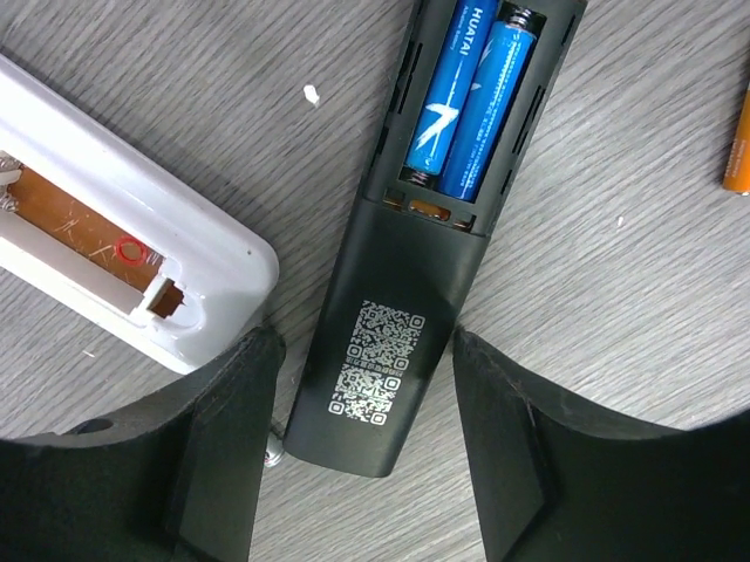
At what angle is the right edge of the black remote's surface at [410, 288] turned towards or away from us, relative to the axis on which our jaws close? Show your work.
Normal (right, down, forward): x=0.00, y=0.35, z=-0.94
Line between the fingertips: x=1.00, y=0.00, z=0.01
Result: 0°.

